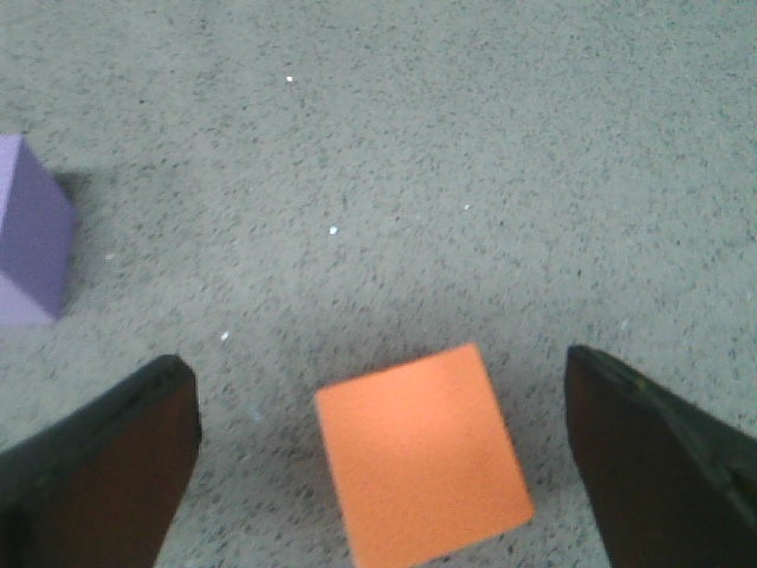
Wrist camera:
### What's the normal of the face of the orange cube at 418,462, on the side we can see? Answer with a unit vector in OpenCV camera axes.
(0.03, -0.40, -0.91)

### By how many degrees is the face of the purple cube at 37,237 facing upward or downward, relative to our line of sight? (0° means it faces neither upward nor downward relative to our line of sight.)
up by 6 deg

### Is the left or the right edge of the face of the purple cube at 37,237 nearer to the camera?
left

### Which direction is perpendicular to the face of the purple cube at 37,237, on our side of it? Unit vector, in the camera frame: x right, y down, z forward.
(0.99, -0.04, 0.10)

